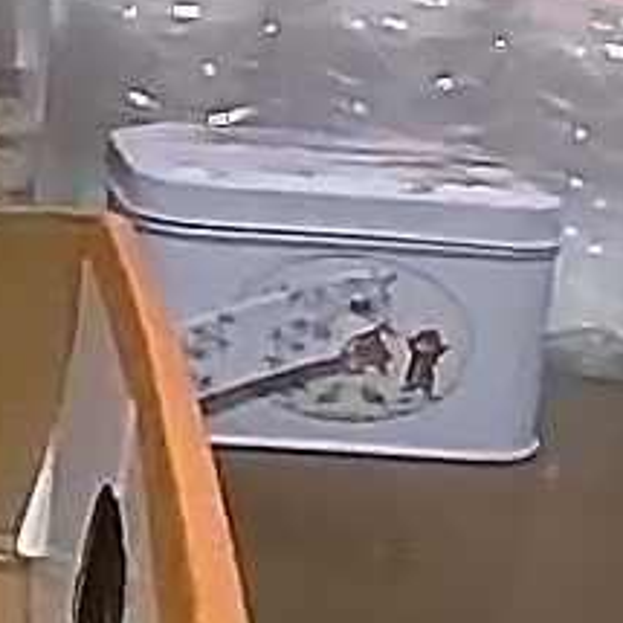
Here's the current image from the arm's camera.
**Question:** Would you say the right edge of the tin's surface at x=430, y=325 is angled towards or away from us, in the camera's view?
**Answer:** away

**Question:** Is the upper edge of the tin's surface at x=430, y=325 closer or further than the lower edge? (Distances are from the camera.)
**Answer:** closer

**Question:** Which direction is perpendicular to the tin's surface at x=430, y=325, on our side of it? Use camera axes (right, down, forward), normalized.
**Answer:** x=0.24, y=0.22, z=-0.95

